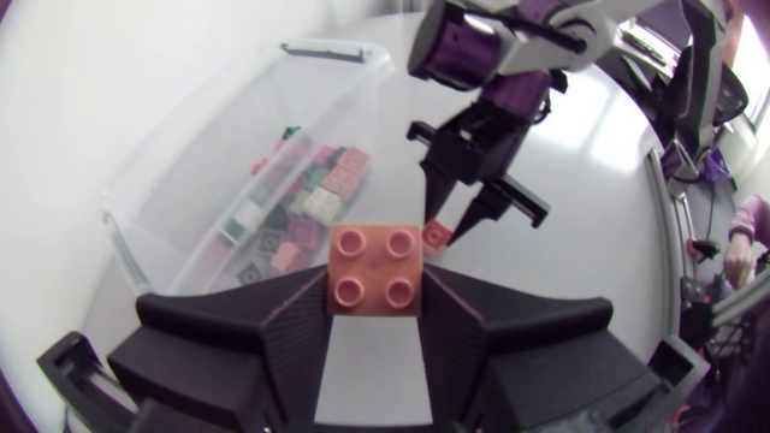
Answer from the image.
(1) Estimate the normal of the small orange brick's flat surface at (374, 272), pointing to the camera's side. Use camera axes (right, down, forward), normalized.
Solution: [0.03, -0.20, -0.98]
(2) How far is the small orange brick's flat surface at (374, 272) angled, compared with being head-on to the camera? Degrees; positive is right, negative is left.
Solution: 0
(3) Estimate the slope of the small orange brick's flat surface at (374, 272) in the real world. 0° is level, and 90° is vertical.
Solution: 19°
